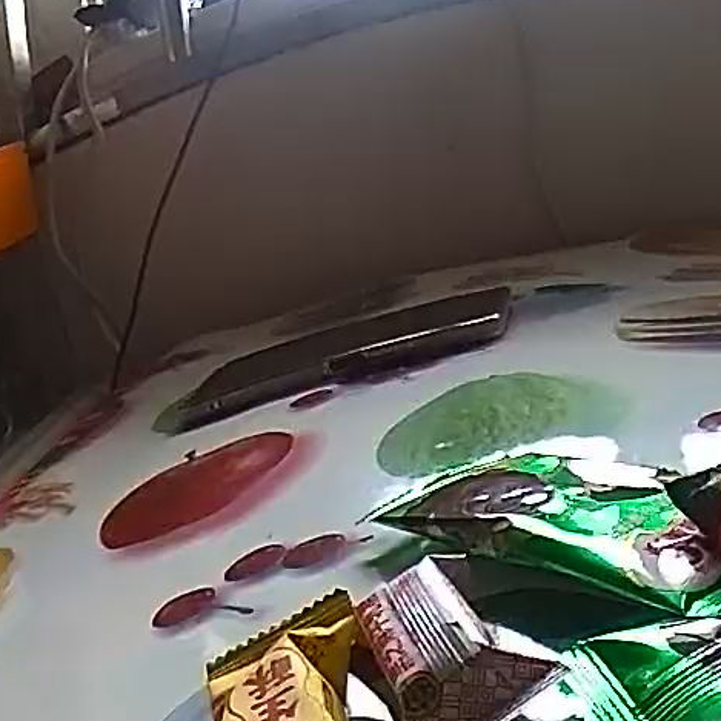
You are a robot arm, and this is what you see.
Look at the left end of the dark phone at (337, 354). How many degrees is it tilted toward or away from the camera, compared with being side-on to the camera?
16 degrees away
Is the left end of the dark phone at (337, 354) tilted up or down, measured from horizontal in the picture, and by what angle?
16 degrees down
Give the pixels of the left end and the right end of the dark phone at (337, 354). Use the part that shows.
(166, 412) and (513, 312)
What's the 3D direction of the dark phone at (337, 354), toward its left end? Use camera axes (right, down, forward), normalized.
[-0.95, 0.21, 0.24]
